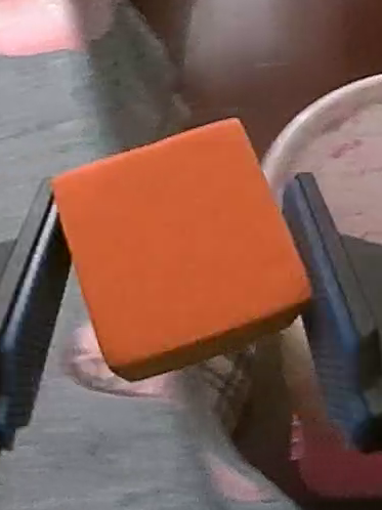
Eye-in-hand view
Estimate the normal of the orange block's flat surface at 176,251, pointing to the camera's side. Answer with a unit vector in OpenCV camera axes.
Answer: [-0.05, -0.32, -0.95]
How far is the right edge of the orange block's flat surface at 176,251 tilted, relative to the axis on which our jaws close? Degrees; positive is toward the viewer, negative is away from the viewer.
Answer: 4
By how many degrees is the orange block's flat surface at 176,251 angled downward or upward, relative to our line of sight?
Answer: upward by 19 degrees
